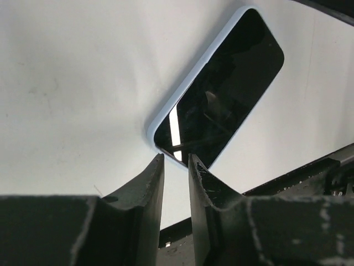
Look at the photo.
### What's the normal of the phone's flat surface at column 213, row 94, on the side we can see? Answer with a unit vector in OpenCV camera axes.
x=0.45, y=0.29, z=-0.85

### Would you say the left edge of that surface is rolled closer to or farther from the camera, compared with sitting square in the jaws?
closer

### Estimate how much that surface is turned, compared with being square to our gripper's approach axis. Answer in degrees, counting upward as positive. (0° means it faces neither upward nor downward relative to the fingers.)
32

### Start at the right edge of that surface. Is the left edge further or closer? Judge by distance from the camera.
closer

